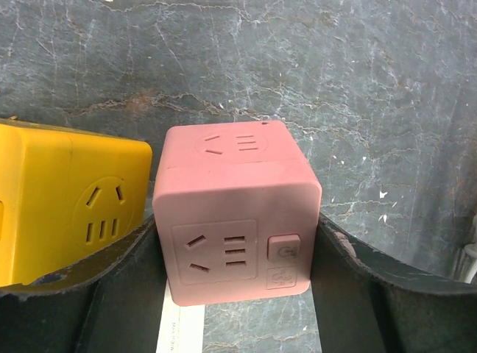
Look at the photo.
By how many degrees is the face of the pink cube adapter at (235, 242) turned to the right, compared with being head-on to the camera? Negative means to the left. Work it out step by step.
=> Normal (right, down, forward): x=0.09, y=0.45, z=-0.89
Result: 6
